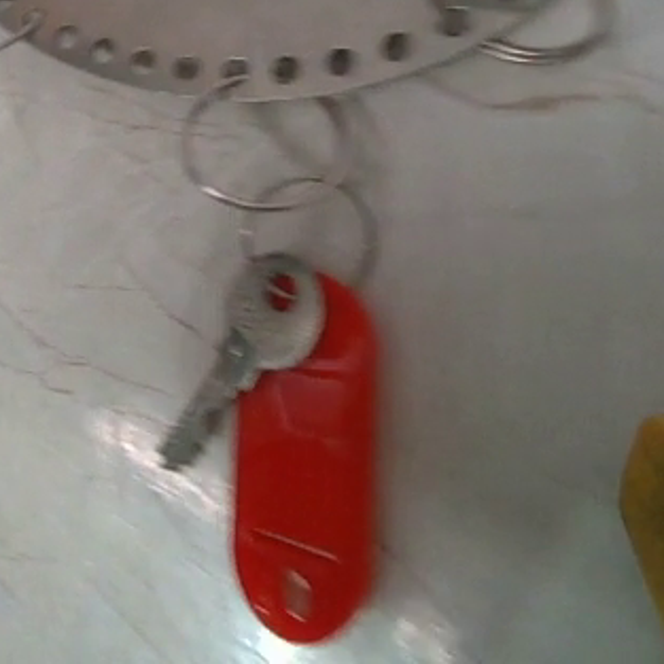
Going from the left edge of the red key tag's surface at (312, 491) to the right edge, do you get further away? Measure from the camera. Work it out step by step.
Normal (right, down, forward): x=-0.40, y=0.07, z=-0.91
Result: no
